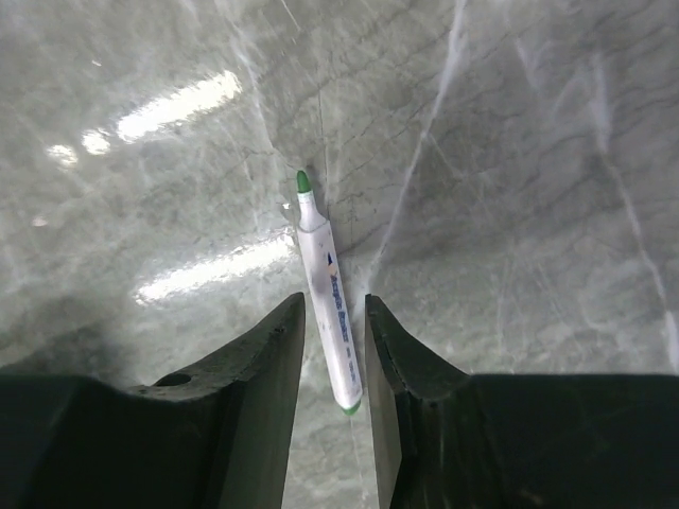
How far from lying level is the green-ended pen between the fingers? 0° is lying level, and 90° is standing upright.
4°

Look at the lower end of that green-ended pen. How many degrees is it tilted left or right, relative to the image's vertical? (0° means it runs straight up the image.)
12° right

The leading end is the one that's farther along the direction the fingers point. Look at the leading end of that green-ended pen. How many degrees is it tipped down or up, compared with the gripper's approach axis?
63° up

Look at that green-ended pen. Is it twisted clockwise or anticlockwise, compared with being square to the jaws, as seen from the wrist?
anticlockwise

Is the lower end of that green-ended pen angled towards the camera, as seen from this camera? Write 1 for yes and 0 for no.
0

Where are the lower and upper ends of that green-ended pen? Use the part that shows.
(353,413) and (300,169)

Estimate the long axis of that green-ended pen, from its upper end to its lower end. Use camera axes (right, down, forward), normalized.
[0.18, 0.91, 0.38]

